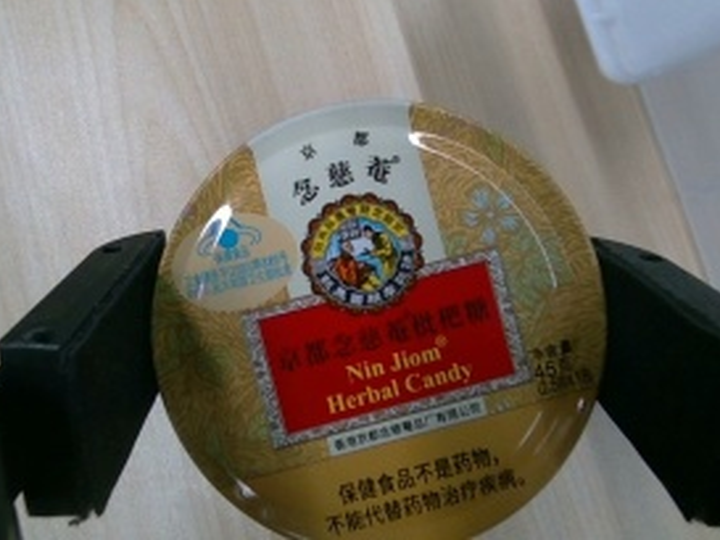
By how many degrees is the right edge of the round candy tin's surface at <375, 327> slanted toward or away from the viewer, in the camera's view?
away from the viewer by 7 degrees
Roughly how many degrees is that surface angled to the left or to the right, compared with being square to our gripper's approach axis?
0 degrees
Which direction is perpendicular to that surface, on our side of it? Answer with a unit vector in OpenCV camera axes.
[0.09, 0.04, -0.99]
